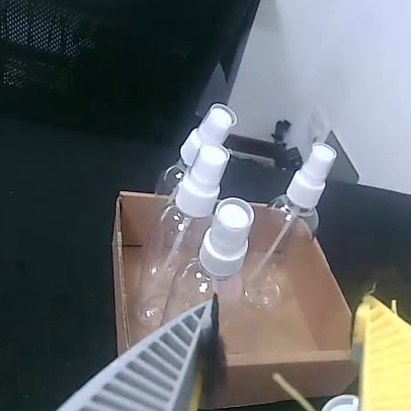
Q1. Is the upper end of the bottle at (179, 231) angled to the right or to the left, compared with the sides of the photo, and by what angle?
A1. to the right by 27 deg

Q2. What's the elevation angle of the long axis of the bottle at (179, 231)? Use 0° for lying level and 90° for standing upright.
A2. 83 deg

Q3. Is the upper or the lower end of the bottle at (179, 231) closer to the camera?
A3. the upper end

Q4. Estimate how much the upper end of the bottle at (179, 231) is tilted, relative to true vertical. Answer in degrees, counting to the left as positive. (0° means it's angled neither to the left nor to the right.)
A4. -7

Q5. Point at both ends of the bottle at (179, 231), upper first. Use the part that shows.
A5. (222, 146) and (134, 321)

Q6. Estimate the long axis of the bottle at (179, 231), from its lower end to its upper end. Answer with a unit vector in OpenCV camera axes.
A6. (0.36, -0.70, -0.62)

